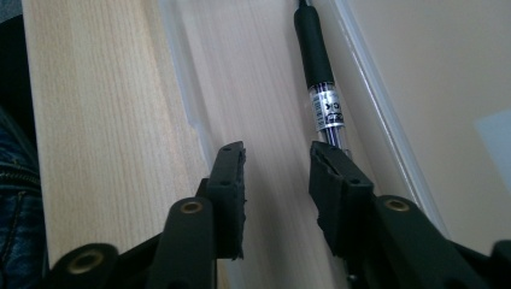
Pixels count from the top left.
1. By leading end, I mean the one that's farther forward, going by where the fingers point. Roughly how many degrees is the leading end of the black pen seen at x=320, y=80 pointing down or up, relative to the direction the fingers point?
Up by 61°
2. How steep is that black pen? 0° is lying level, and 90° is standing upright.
1°
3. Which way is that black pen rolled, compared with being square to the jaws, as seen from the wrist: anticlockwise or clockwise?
Anticlockwise
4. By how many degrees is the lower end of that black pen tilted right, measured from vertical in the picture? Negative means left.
14
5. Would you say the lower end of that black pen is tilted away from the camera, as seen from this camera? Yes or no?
No
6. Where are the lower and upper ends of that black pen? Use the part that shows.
x=339, y=154 and x=300, y=0
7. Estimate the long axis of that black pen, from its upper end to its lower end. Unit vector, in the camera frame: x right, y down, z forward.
(0.18, 0.97, -0.18)
